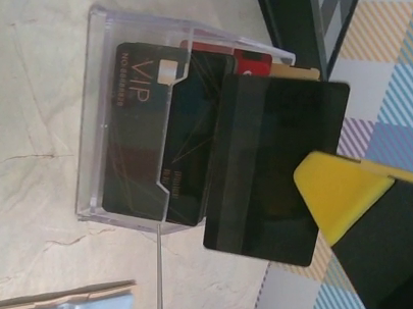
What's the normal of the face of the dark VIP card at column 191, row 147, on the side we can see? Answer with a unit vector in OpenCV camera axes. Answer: [0.00, 0.09, -1.00]
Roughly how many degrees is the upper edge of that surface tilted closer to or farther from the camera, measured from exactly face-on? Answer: 4° closer to the camera
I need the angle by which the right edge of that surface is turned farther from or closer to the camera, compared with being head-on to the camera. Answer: 2° closer to the camera
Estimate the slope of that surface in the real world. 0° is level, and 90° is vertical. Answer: 63°
